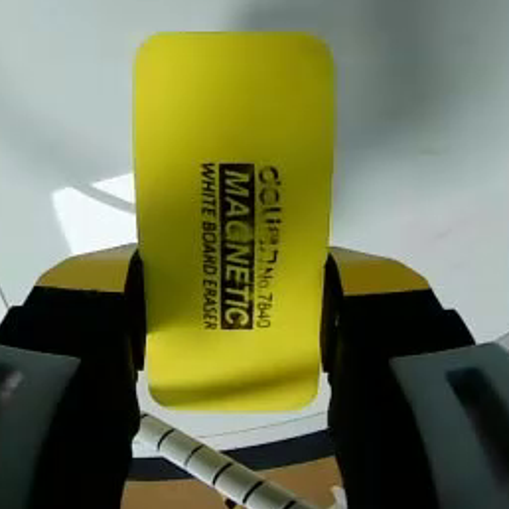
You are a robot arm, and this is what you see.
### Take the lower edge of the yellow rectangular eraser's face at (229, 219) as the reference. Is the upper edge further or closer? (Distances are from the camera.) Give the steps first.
Normal (right, down, forward): x=0.06, y=0.35, z=-0.94
Result: Closer

